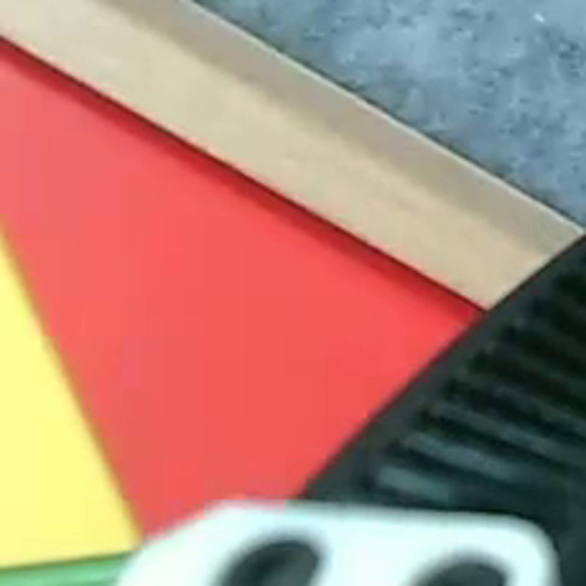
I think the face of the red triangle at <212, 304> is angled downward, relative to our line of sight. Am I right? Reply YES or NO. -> YES
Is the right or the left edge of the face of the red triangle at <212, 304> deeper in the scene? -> The left edge.
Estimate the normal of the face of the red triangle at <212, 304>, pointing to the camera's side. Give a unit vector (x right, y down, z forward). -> x=-0.41, y=0.51, z=-0.75
